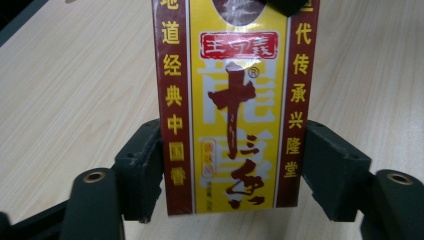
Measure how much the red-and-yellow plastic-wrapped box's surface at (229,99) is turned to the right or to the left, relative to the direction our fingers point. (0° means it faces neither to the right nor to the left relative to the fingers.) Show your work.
Normal (right, down, forward): (0.05, 0.26, -0.96)
Fingers: (0.00, -0.30, 0.95)
Result: Right by 3°.

